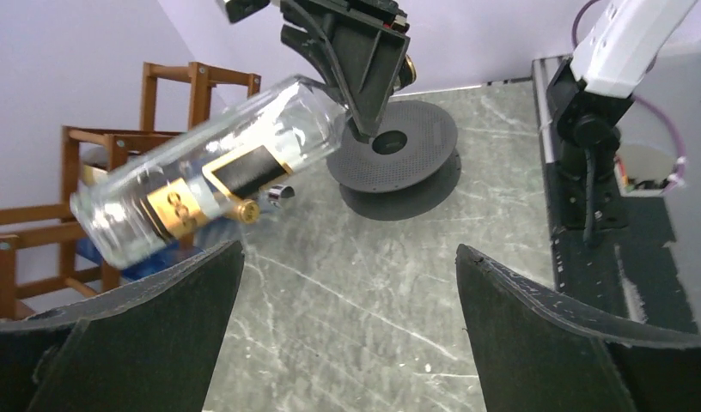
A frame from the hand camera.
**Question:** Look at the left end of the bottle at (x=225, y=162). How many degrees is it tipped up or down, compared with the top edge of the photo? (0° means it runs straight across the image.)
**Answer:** 29 degrees down

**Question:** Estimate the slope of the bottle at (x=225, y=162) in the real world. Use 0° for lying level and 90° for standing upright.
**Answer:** 2 degrees

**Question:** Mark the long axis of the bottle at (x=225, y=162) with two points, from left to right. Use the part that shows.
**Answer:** (x=87, y=238) and (x=341, y=98)

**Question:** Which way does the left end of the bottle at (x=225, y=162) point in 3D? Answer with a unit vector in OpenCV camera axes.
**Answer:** [-0.87, 0.49, -0.01]

